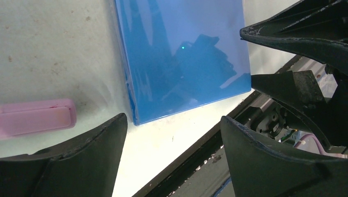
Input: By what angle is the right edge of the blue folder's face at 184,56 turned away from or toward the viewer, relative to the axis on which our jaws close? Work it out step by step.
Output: Normal (right, down, forward): x=0.49, y=0.09, z=-0.87
Line between the fingertips: x=1.00, y=-0.01, z=-0.01
Result: 30 degrees away.
